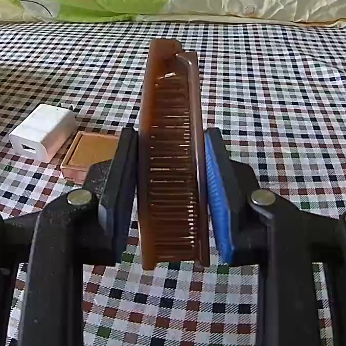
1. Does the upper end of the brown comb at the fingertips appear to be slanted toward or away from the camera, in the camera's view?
away
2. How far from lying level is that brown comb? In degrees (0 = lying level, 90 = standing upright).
23 degrees
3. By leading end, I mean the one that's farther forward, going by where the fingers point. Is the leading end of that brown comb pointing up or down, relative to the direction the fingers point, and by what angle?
36 degrees up
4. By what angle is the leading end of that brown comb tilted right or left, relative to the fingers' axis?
0 degrees
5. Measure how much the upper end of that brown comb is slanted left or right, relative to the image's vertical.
0 degrees
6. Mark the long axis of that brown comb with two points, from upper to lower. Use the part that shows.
column 172, row 39 and column 172, row 269
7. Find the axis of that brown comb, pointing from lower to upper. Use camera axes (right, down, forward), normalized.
x=0.00, y=-0.95, z=0.31
